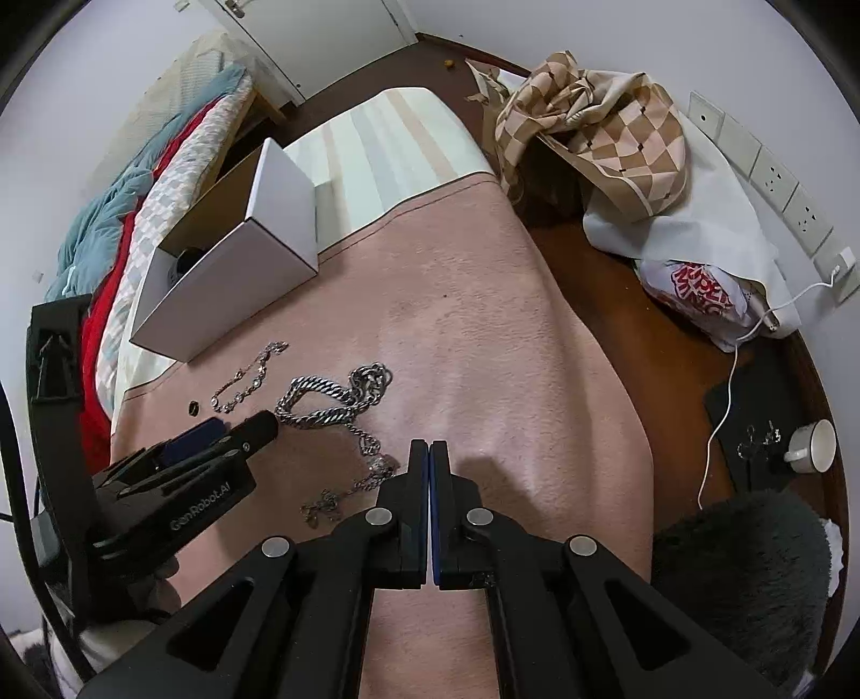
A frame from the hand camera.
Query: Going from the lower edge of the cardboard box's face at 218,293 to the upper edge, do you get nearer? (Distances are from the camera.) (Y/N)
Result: Y
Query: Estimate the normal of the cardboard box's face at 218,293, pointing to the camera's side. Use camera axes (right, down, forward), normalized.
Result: x=0.26, y=0.87, z=-0.42
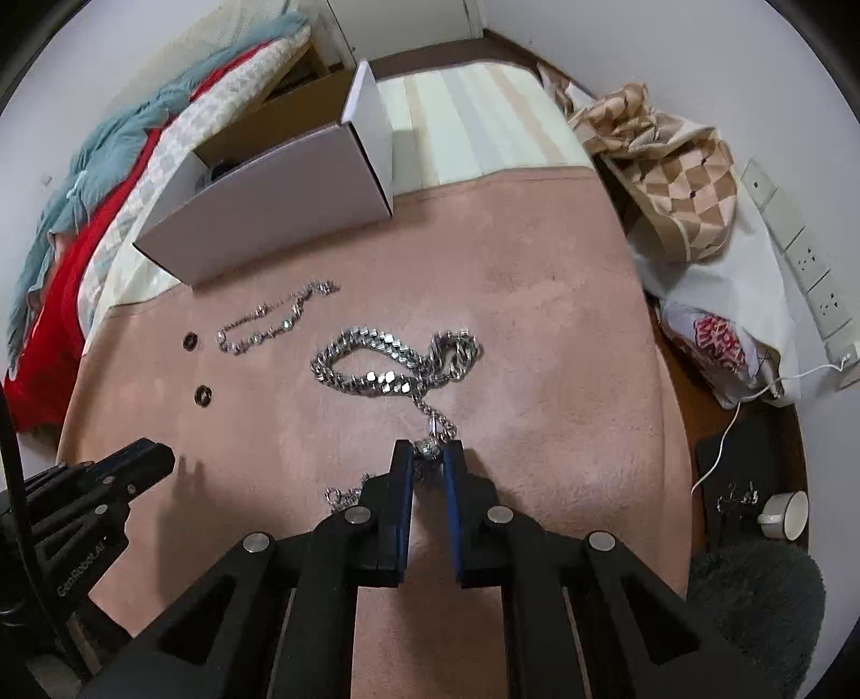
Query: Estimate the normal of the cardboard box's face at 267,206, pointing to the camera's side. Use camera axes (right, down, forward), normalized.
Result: x=0.08, y=0.92, z=-0.39
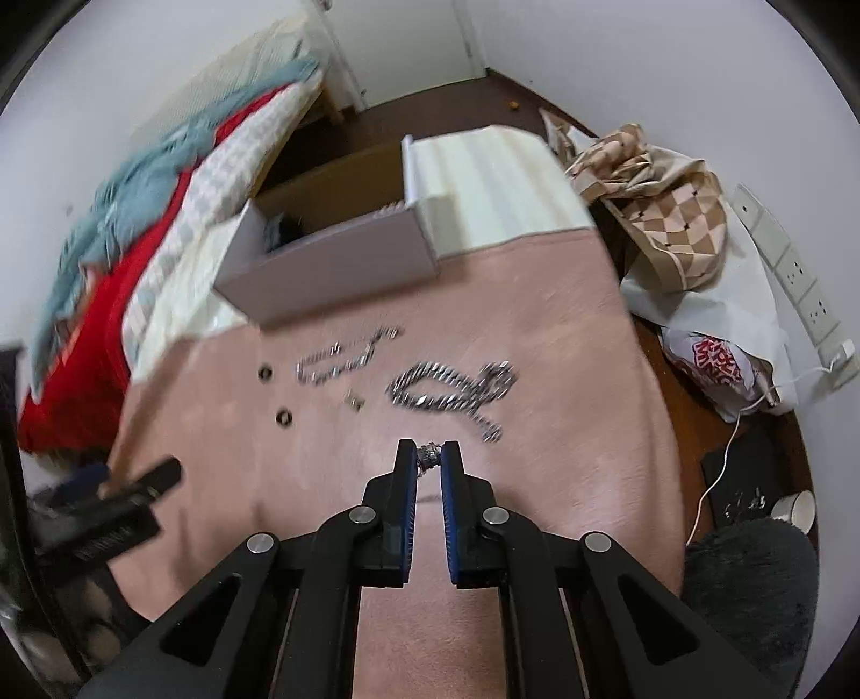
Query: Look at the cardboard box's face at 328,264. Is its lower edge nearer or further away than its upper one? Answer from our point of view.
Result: further away
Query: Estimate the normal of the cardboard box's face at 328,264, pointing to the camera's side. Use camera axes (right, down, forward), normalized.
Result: x=0.09, y=0.86, z=-0.50
